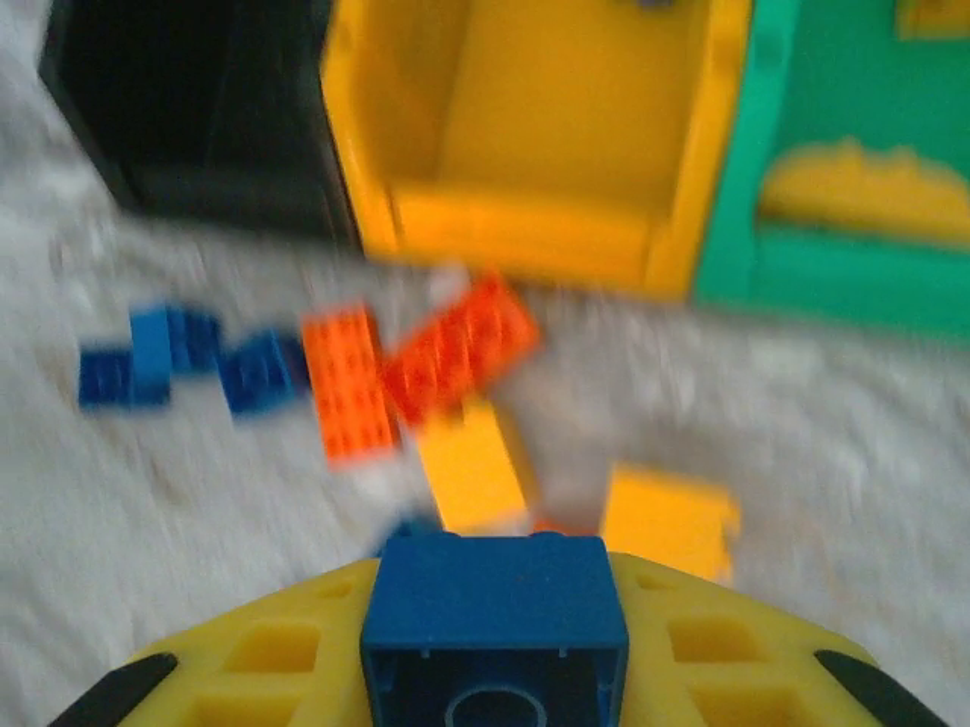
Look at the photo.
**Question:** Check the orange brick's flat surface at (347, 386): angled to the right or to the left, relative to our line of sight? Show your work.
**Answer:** Normal (right, down, forward): [-0.26, -0.06, -0.96]
Result: Left

